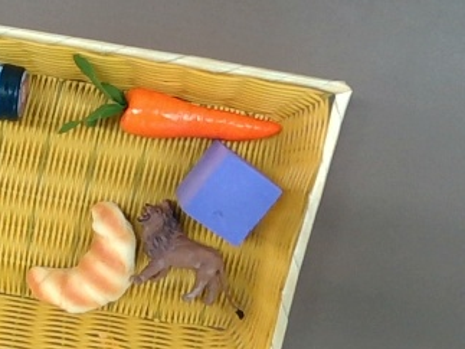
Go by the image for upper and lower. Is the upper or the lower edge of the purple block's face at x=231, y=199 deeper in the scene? lower
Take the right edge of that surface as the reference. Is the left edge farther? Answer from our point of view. no
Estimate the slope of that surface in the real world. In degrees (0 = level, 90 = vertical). 2 degrees
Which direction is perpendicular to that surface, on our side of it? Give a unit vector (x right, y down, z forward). (0.15, 0.19, -0.97)
